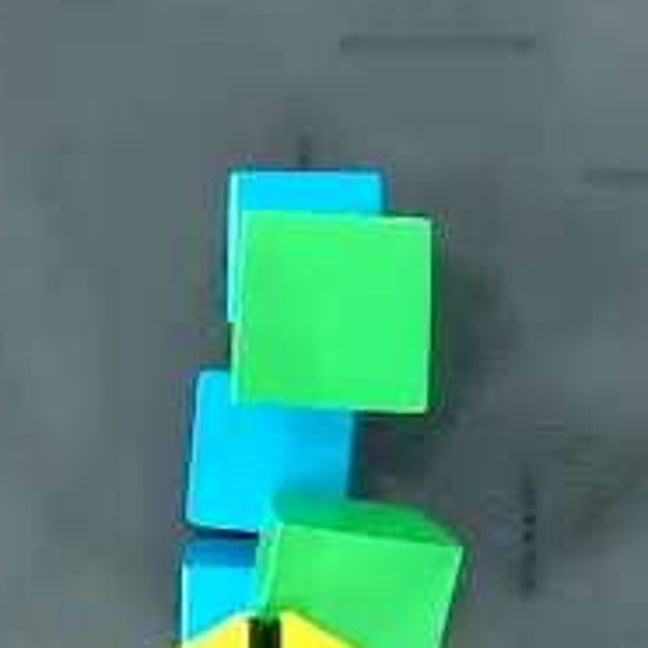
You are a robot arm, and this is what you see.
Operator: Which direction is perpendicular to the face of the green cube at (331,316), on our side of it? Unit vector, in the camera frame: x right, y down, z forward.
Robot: x=0.04, y=-0.08, z=-1.00
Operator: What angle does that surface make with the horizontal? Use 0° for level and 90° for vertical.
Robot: 2°
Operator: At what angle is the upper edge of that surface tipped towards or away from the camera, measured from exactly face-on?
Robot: 5° away
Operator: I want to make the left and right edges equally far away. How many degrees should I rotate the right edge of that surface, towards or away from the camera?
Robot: turn it 3° towards the camera
